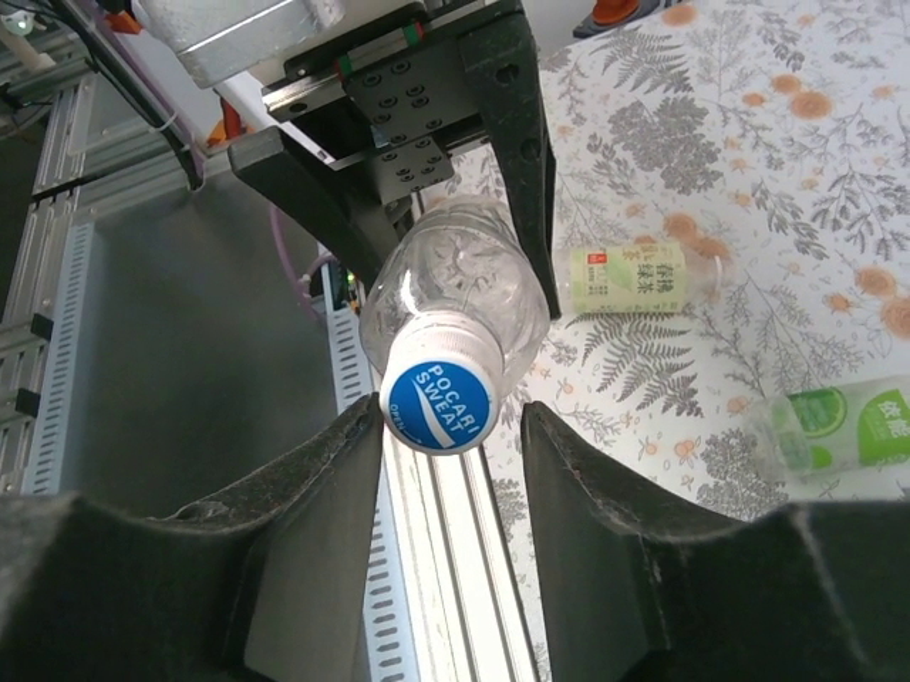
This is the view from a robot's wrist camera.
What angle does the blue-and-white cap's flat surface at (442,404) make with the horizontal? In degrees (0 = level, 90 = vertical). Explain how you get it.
Normal (right, down, forward): (-0.06, 0.37, -0.93)
Up: (-0.25, -0.44, -0.86)
Result: 49 degrees
